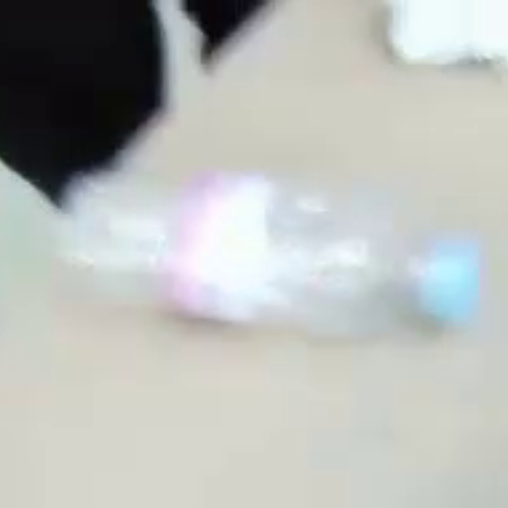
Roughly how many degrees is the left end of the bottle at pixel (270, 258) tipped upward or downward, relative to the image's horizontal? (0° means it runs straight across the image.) Up by 7°
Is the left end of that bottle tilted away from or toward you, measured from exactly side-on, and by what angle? Toward by 3°
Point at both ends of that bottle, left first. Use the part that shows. (62, 237) and (478, 290)
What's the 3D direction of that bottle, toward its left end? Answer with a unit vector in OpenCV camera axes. [-0.99, -0.16, -0.03]
